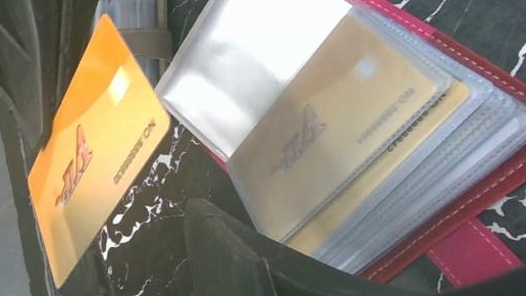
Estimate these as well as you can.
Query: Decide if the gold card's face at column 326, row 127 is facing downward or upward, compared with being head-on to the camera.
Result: Up.
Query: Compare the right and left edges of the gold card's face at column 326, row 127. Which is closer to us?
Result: Right.
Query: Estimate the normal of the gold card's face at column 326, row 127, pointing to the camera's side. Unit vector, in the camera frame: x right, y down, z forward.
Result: (-0.71, -0.21, -0.67)
